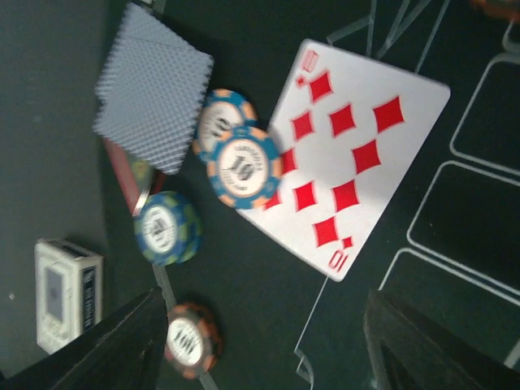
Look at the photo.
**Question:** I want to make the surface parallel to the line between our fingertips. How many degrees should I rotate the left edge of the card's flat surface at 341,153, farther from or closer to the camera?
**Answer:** turn it closer to the camera by 32°

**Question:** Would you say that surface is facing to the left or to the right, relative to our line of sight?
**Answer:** left

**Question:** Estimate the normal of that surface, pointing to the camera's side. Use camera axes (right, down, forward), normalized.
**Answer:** x=-0.54, y=0.06, z=-0.84

